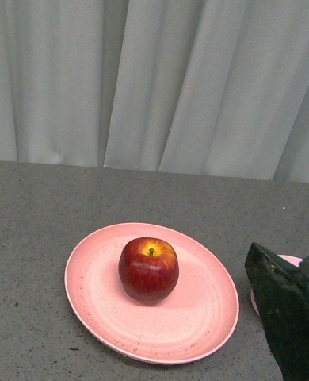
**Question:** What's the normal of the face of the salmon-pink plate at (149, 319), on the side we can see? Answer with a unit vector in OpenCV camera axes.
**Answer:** [0.18, -0.81, -0.56]

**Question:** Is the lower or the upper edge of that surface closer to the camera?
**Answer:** Lower

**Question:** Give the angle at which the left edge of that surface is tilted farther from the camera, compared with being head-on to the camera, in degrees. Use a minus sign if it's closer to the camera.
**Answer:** -13

